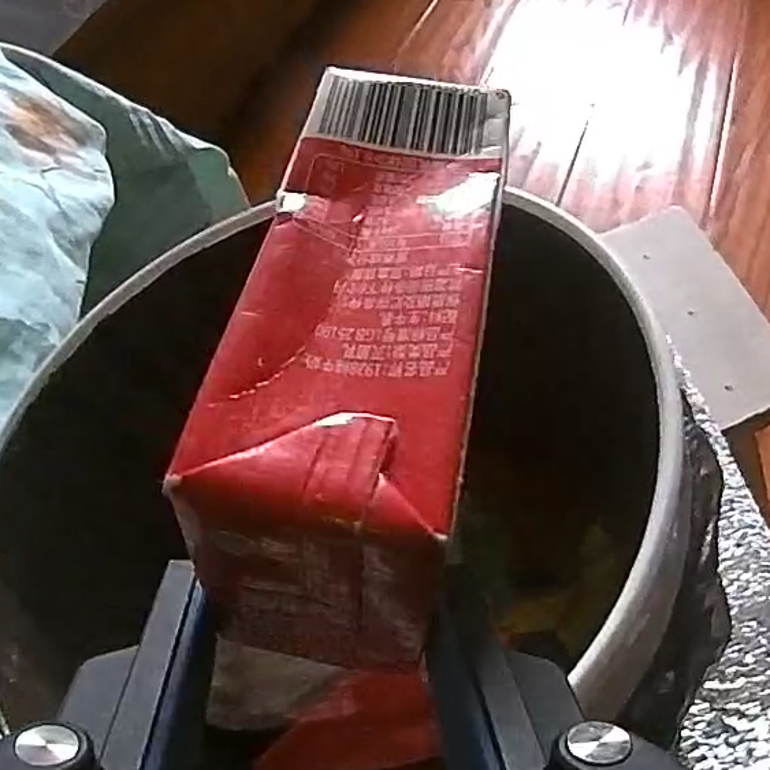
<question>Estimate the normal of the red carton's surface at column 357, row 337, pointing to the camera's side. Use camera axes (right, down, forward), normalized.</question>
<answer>[0.03, -0.61, -0.79]</answer>
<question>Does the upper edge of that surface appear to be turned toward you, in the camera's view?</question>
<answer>No.</answer>
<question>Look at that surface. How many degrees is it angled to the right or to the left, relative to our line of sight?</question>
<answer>1 degree right.</answer>
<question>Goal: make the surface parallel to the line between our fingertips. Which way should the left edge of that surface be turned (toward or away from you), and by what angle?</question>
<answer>Turn it 2 degrees toward me.</answer>
